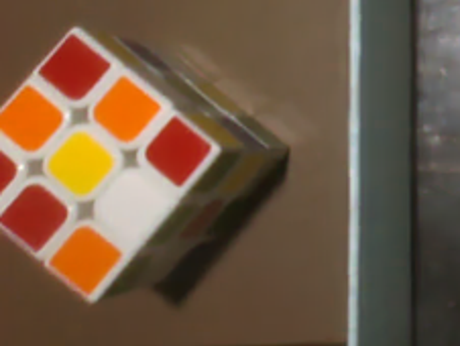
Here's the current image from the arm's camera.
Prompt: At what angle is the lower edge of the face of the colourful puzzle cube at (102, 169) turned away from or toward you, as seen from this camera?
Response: 1 deg toward me

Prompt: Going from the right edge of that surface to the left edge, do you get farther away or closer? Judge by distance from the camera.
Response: farther away

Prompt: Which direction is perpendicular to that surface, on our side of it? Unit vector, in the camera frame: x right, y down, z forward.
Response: [-0.36, 0.00, -0.93]

